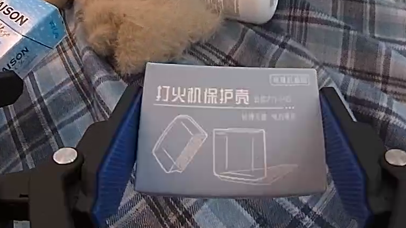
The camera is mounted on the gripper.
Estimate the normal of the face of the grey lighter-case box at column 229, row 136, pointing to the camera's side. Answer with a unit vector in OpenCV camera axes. (0.01, -0.26, -0.97)
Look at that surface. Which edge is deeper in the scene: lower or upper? the upper edge
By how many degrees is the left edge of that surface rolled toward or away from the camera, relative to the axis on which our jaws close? toward the camera by 4 degrees
